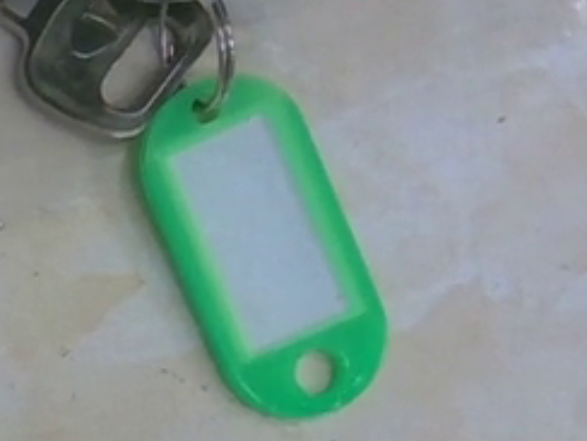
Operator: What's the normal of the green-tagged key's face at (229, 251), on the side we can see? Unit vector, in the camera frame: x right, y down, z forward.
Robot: (0.43, -0.17, -0.89)
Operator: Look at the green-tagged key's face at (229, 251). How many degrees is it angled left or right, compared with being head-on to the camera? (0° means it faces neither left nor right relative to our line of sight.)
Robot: 24 degrees right
